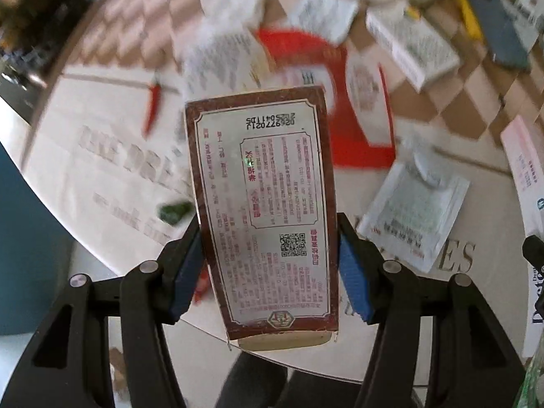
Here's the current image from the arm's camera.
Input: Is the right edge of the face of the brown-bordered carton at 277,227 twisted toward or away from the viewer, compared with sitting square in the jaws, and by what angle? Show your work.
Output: Normal (right, down, forward): (0.01, 0.25, -0.97)
Line between the fingertips: (1.00, 0.00, 0.03)
Result: 1 degree toward
